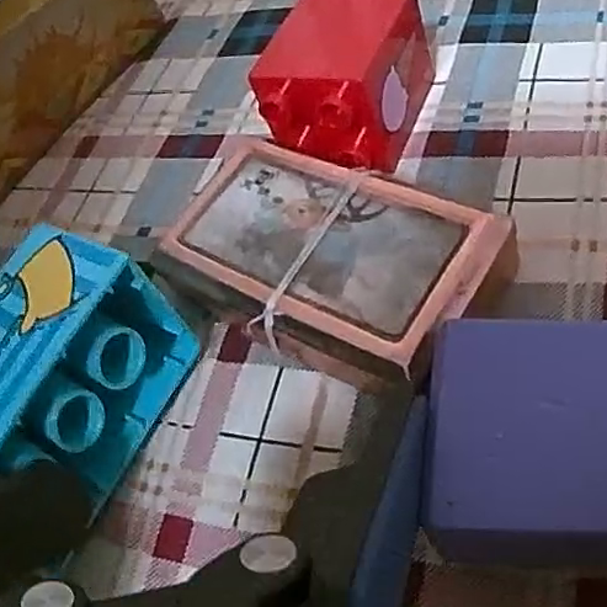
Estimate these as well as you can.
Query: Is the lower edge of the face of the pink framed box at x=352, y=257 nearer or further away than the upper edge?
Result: Nearer
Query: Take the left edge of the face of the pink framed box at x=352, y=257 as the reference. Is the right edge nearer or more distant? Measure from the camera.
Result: Nearer
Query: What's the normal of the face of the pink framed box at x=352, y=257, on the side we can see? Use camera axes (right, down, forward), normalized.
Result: x=-0.35, y=-0.50, z=-0.80
